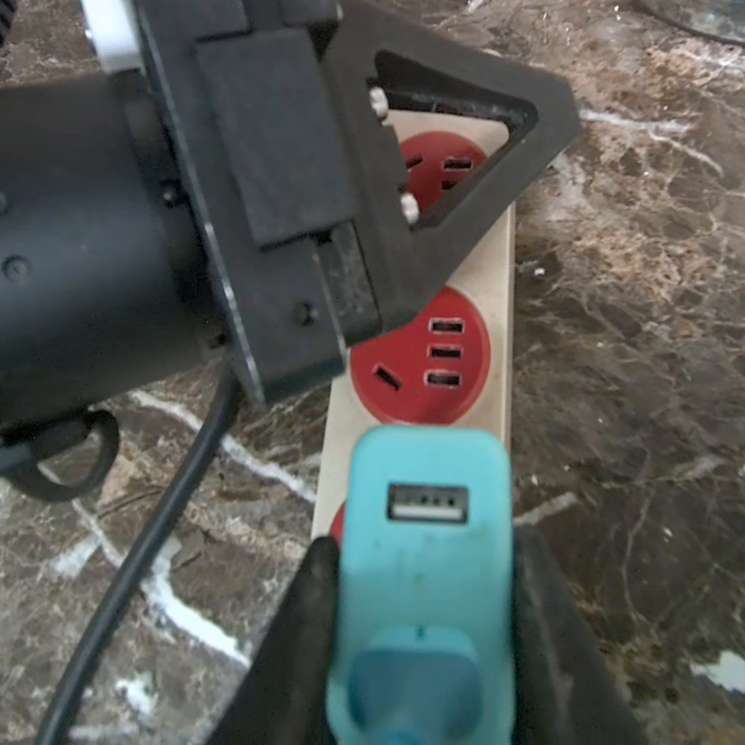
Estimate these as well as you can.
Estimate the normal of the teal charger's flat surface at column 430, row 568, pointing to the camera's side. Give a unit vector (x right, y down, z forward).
[-0.08, -0.31, -0.95]

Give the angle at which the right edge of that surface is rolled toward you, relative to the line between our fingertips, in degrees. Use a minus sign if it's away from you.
0

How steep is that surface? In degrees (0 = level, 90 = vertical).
12°

